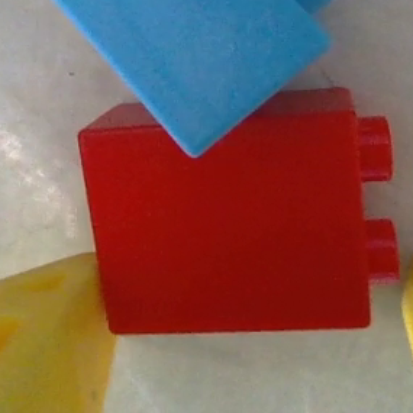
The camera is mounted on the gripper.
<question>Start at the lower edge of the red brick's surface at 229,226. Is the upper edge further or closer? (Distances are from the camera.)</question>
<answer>Closer</answer>
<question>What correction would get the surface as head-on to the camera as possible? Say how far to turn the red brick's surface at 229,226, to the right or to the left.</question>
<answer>Turn it 9 deg right</answer>
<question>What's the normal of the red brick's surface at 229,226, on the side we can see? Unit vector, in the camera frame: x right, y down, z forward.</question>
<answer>(-0.17, 0.43, -0.88)</answer>
